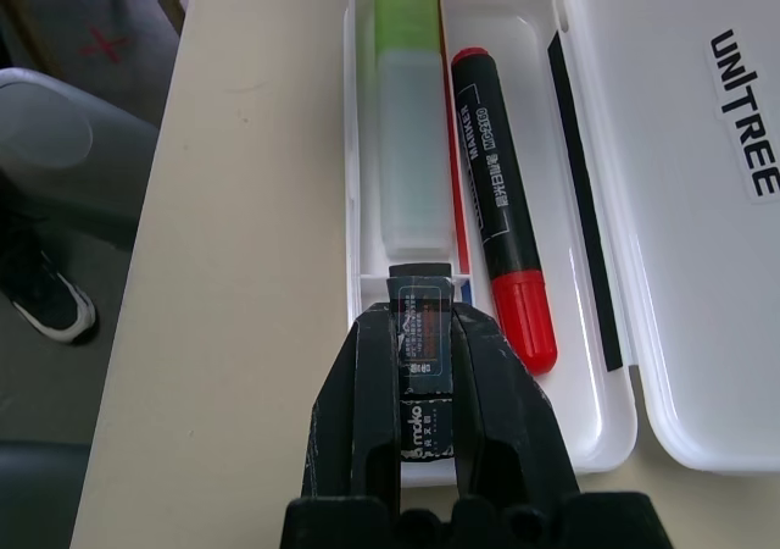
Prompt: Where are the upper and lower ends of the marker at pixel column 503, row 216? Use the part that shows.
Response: column 466, row 48 and column 536, row 374

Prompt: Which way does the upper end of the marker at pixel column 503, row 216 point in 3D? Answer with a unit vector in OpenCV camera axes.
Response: [-0.13, -0.95, 0.29]

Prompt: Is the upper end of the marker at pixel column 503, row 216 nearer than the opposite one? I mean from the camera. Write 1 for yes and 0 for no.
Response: 0

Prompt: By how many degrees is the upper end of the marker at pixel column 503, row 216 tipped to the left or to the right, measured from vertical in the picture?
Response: left by 12 degrees

